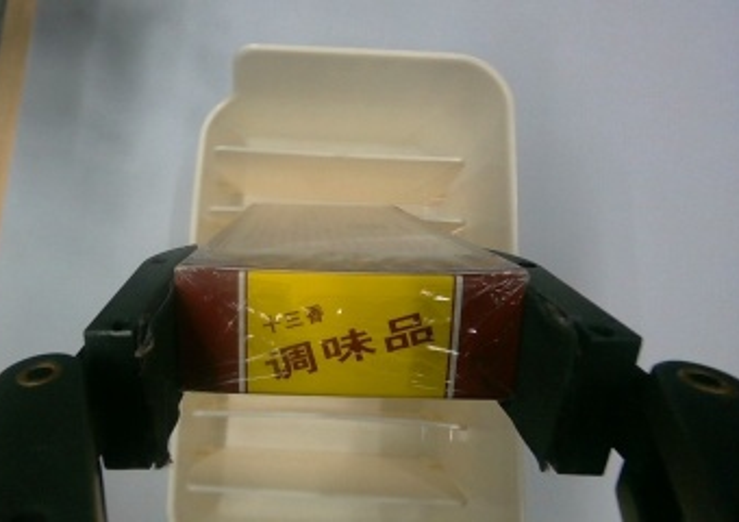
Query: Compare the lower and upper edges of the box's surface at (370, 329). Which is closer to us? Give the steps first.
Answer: Normal (right, down, forward): (0.16, 0.23, -0.96)
Result: The upper edge.
